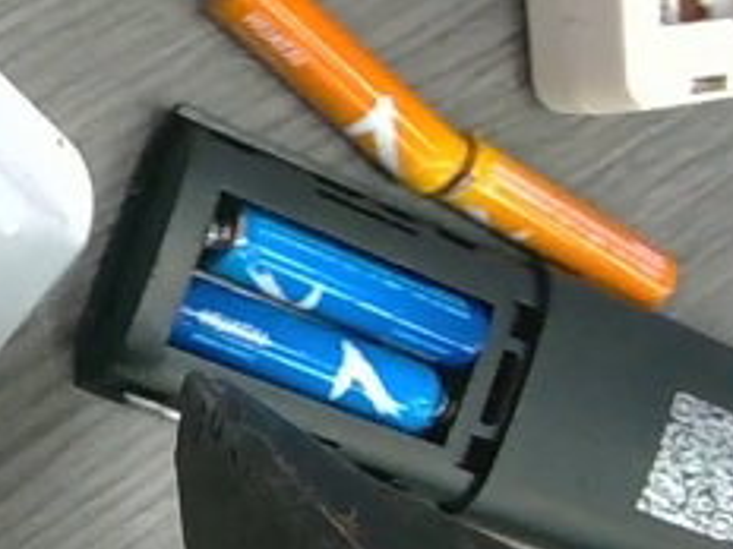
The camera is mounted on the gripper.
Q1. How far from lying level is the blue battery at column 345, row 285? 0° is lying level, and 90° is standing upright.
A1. 2°.

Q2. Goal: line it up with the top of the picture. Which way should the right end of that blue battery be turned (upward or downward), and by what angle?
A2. Turn it 24° upward.

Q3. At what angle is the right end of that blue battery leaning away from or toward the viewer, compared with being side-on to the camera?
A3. 33° away from the viewer.

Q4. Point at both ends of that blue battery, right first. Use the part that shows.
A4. column 483, row 347 and column 213, row 227

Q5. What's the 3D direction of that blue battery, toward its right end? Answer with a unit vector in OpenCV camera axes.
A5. [0.76, 0.36, 0.54]

